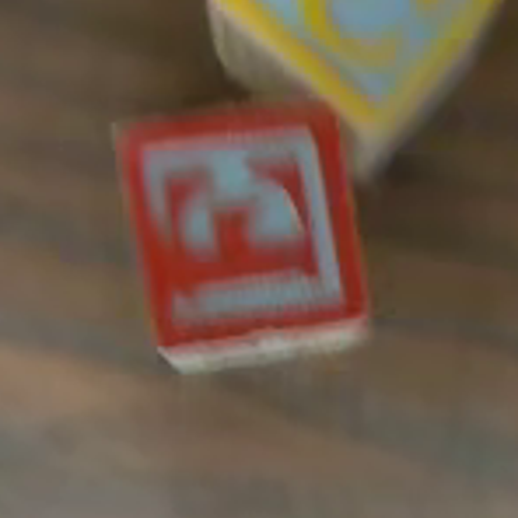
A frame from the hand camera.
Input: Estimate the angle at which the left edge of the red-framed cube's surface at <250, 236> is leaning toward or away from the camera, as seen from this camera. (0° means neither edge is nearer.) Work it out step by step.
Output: Normal (right, down, forward): (-0.02, -0.15, -0.99)
Result: Away from the camera by 2 degrees.
